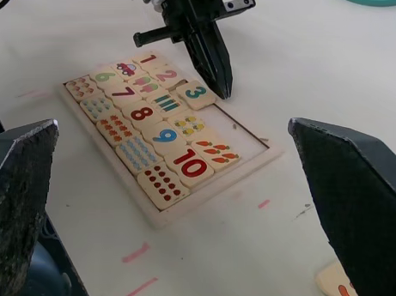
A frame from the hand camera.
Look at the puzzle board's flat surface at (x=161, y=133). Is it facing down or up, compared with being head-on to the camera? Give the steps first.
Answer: Normal (right, down, forward): [0.09, -0.69, -0.72]
Result: up
